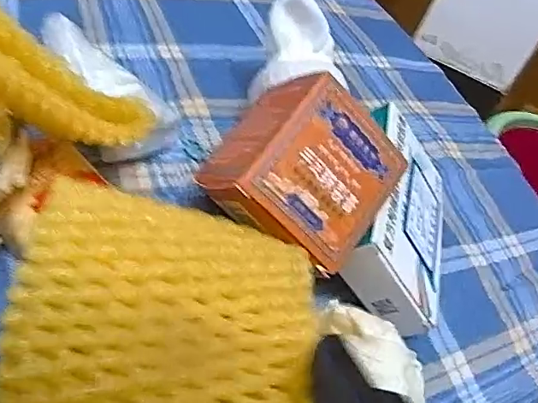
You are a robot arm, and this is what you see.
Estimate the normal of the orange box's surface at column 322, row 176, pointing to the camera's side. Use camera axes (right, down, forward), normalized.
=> (0.42, 0.03, -0.91)
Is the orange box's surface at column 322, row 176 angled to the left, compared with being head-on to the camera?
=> no
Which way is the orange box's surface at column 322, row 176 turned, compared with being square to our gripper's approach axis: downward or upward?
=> upward
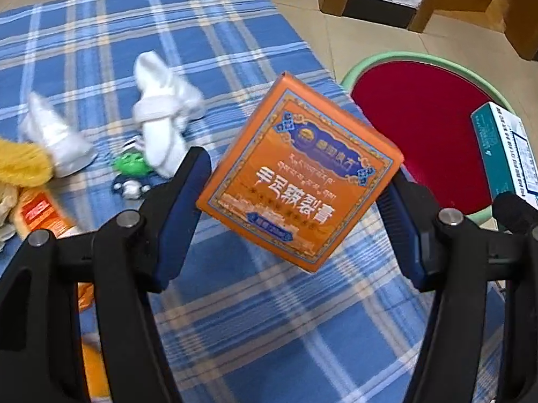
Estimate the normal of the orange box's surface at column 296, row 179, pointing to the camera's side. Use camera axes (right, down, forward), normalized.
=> (-0.04, 0.35, -0.94)
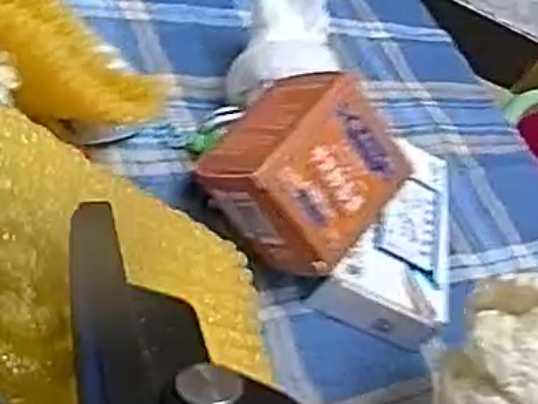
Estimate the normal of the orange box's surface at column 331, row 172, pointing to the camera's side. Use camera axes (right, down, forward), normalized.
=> (0.53, 0.05, -0.85)
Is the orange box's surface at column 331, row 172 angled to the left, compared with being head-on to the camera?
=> no
